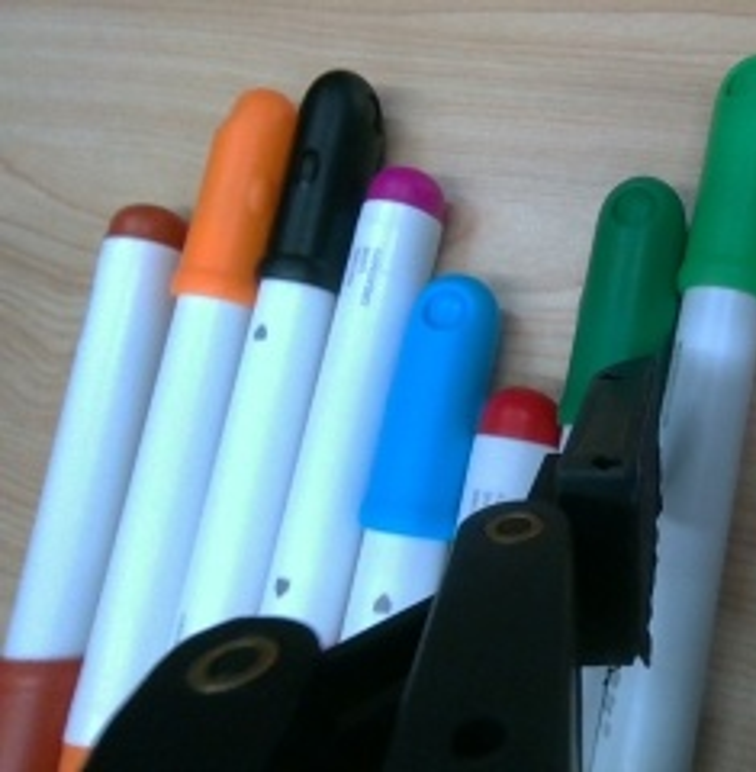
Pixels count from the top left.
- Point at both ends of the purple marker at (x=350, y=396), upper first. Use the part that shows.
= (x=412, y=169) and (x=286, y=642)
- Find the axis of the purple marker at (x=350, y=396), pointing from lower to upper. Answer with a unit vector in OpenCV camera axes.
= [0.23, -0.96, 0.13]
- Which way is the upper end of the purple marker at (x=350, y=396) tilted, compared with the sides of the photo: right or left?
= right
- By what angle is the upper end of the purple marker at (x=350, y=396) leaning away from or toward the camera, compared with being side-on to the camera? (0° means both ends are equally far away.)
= away by 7 deg
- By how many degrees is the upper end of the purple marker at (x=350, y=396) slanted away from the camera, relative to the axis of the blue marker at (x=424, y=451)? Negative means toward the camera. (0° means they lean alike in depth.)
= 0
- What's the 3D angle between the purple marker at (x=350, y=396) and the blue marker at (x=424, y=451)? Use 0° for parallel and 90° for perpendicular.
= 1 deg
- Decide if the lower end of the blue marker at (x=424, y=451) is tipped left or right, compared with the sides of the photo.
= left
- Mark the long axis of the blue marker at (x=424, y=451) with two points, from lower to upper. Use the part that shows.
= (x=383, y=639) and (x=462, y=275)
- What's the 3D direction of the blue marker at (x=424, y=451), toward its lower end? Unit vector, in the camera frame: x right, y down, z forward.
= [-0.21, 0.97, -0.12]
